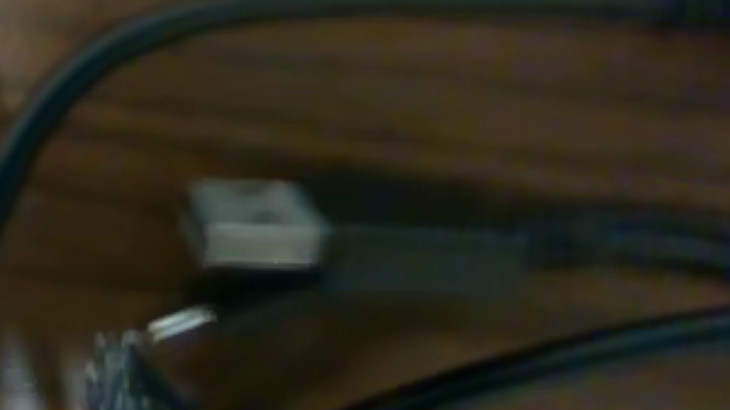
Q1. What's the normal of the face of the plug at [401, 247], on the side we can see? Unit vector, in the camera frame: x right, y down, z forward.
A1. [0.34, 0.15, -0.93]

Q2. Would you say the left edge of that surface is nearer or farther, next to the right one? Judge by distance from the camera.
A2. Nearer.

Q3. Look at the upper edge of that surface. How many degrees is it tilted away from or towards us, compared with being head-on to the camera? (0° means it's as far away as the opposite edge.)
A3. Towards by 12°.

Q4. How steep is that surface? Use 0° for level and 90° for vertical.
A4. 1°.

